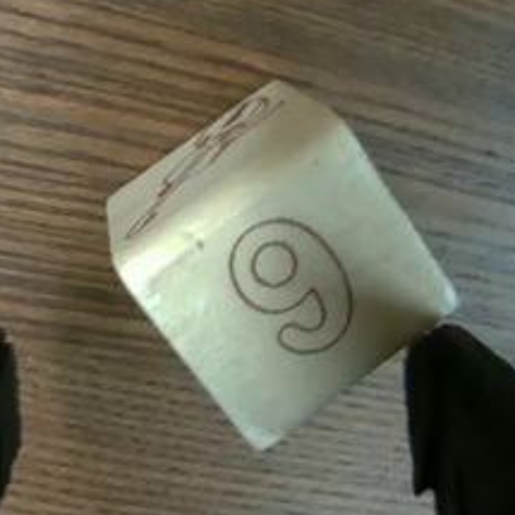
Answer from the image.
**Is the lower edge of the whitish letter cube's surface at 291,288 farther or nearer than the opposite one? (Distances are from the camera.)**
Farther.

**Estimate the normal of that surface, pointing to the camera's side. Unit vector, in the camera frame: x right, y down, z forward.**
x=0.09, y=0.32, z=-0.94

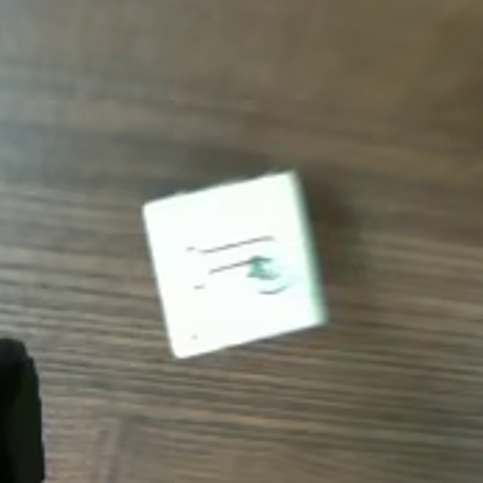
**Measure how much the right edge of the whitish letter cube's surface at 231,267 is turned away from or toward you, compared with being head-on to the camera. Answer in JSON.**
{"direction": "toward", "degrees": 2}

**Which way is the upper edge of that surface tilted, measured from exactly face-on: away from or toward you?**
Toward.

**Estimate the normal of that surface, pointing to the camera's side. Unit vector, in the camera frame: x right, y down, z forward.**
x=-0.03, y=0.15, z=-0.99

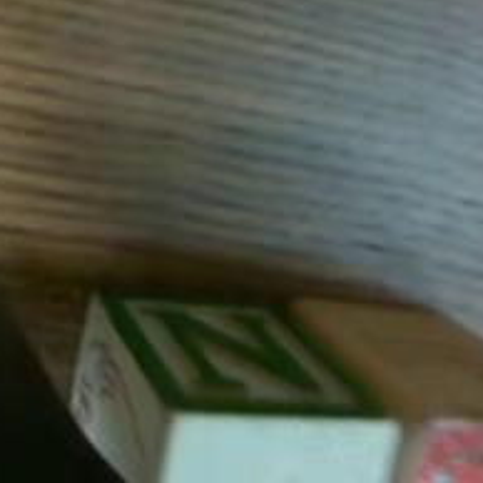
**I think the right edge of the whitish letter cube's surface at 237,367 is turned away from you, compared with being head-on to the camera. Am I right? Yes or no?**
Yes.

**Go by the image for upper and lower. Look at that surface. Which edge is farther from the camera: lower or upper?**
Upper.

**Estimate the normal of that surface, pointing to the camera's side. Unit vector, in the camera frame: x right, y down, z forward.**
x=0.19, y=-0.91, z=-0.36

